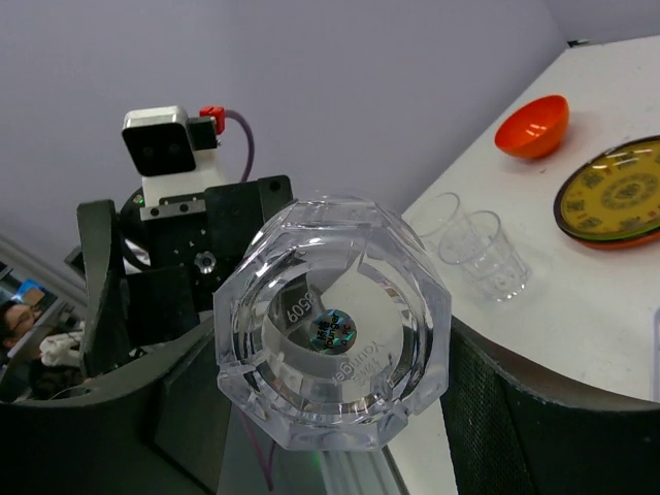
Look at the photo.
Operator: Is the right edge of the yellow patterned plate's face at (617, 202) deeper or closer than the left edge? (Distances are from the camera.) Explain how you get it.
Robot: Normal (right, down, forward): [-0.68, -0.65, -0.35]
Result: Closer.
